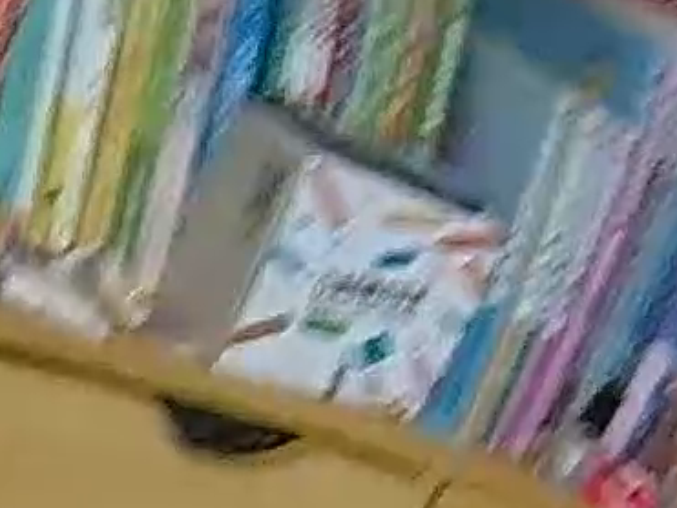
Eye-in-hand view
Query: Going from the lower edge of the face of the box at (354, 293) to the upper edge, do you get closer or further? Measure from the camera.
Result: closer
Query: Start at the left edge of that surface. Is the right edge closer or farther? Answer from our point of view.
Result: farther
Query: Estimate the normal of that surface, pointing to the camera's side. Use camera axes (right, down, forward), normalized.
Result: x=0.53, y=0.42, z=-0.73
